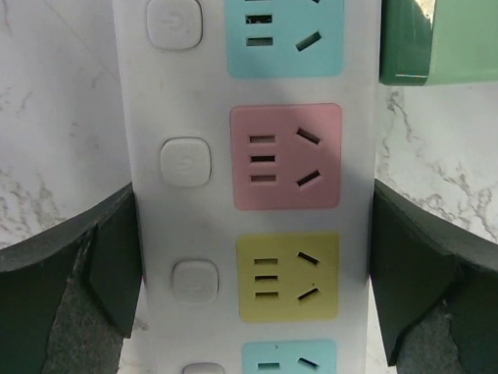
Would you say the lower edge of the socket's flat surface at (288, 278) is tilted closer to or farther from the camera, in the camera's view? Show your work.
Normal (right, down, forward): (-0.03, 0.31, -0.95)
Result: farther
